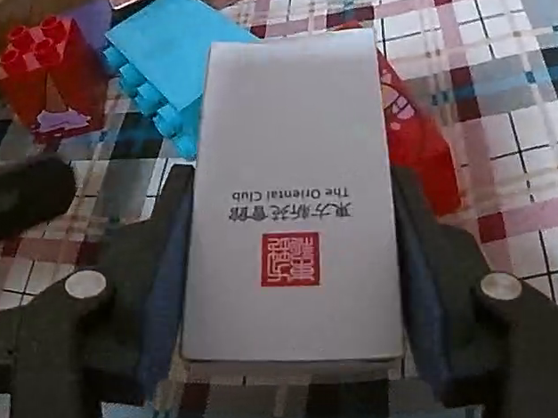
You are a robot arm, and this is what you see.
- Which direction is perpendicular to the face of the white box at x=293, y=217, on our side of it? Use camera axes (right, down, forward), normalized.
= (-0.15, -0.37, -0.92)
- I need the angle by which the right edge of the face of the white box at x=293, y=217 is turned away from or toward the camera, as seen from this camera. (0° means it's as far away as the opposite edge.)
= 8 degrees toward the camera
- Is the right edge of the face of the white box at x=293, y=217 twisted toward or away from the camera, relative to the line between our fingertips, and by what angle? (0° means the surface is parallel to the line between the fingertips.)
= 8 degrees toward the camera
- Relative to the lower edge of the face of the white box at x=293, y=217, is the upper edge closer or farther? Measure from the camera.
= Farther
